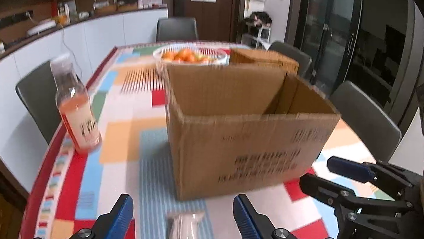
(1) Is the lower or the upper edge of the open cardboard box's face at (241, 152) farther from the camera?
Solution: Lower.
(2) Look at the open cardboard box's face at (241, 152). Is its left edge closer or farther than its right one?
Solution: Closer.
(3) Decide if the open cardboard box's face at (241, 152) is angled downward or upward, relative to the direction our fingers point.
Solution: Down.
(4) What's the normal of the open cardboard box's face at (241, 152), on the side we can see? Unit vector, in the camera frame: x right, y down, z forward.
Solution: (0.25, 0.60, -0.76)
